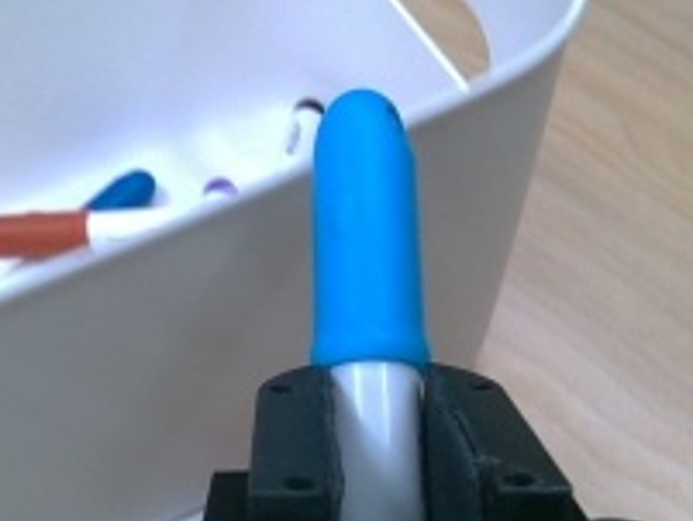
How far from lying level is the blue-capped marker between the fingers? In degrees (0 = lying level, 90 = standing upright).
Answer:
15°.
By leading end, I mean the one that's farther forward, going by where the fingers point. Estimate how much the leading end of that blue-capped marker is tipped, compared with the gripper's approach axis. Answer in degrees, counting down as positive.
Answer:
-60
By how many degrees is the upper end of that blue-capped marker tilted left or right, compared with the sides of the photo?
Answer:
2° left.
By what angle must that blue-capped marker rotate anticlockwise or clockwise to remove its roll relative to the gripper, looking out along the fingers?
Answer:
Turn it 1° clockwise.
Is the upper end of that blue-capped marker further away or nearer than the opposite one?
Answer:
Further away.
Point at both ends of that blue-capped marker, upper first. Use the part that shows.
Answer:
column 361, row 90 and column 369, row 366
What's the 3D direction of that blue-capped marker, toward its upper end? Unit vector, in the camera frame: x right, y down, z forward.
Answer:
x=-0.02, y=-0.94, z=0.35
